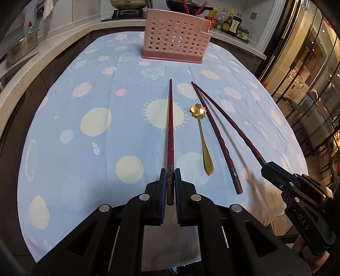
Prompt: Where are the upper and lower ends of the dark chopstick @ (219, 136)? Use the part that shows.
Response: (191, 81) and (240, 194)

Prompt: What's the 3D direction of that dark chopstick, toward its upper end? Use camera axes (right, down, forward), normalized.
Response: x=-0.19, y=-0.84, z=0.51

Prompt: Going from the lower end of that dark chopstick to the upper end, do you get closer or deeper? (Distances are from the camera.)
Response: Deeper.

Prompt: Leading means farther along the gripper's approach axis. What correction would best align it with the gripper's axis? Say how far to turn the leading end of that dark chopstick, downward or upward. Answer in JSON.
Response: {"turn": "down", "degrees": 43}

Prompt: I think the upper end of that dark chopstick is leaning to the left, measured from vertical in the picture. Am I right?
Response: Yes.

